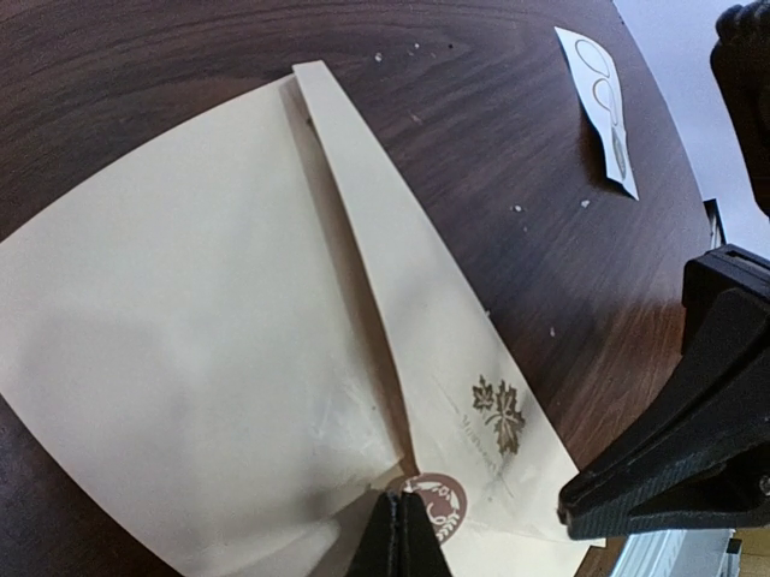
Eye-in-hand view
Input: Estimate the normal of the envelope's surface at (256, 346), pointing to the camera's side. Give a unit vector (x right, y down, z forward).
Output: x=0.54, y=-0.15, z=-0.83
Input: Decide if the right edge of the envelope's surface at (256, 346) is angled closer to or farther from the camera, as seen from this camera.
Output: farther
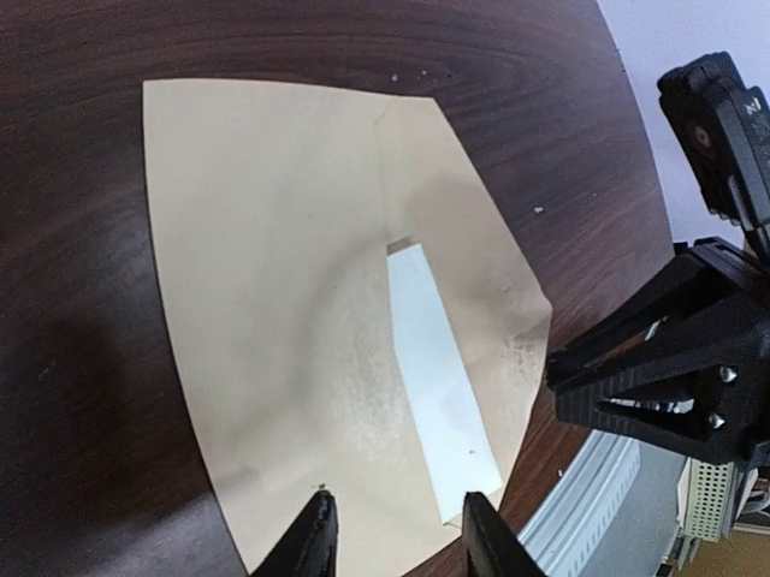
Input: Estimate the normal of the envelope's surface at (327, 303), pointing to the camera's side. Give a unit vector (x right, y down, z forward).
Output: x=0.60, y=-0.06, z=-0.80
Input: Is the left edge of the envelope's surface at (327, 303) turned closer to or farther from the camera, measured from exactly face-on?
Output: closer
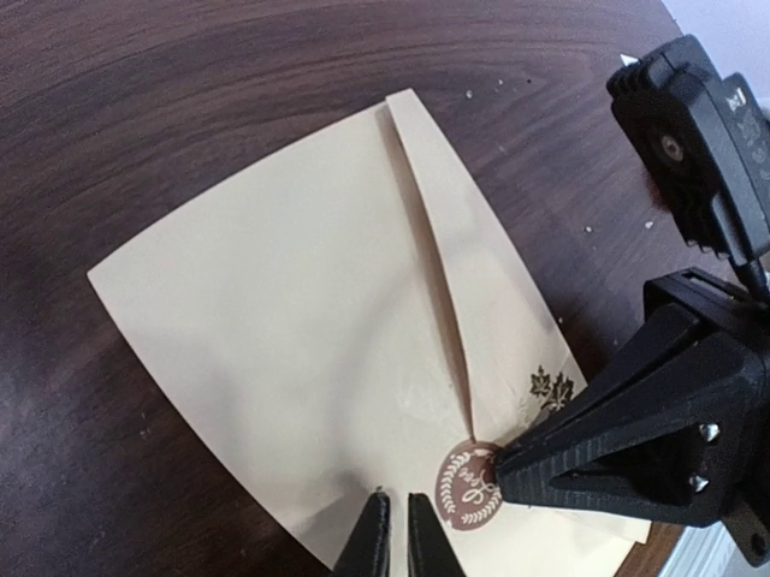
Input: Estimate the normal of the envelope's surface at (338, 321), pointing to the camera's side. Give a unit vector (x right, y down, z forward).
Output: x=0.40, y=-0.15, z=-0.90
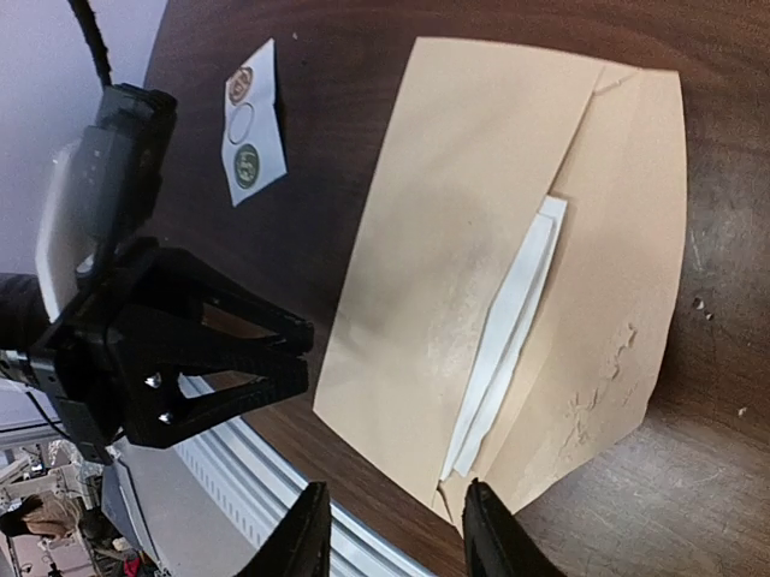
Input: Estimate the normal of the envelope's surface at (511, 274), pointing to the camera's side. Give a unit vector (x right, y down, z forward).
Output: x=-0.63, y=0.04, z=-0.78
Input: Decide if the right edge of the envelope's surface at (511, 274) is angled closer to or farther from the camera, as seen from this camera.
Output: closer
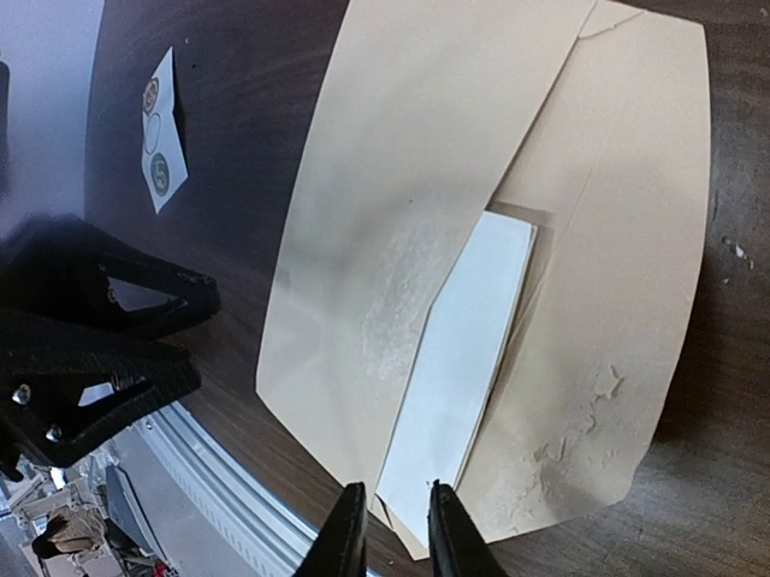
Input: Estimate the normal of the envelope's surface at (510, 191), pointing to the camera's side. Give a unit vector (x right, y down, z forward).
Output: x=-0.61, y=0.16, z=-0.77
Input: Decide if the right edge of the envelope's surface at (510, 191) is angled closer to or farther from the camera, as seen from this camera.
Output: closer
